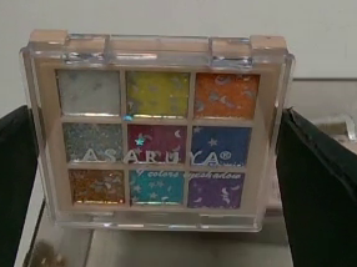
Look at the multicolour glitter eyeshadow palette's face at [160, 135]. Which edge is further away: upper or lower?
The lower edge.
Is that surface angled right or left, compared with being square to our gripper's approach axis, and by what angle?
Right by 1°.
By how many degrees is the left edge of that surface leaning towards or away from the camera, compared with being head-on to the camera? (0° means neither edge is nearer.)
Away from the camera by 2°.
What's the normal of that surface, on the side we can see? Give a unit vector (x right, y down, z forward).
[0.01, 0.61, -0.79]
